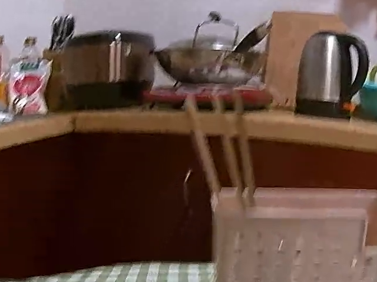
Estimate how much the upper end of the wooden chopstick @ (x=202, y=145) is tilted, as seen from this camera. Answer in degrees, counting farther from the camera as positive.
5
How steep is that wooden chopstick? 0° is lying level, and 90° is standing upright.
67°
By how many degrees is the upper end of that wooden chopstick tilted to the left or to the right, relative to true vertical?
19° to the left
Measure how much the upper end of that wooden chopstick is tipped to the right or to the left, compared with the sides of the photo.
17° to the left
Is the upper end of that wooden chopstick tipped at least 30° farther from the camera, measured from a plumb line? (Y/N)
N
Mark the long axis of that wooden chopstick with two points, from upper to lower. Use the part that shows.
(x=187, y=95) and (x=217, y=194)
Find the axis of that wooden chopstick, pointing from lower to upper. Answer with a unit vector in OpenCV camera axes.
[-0.29, -0.95, 0.11]
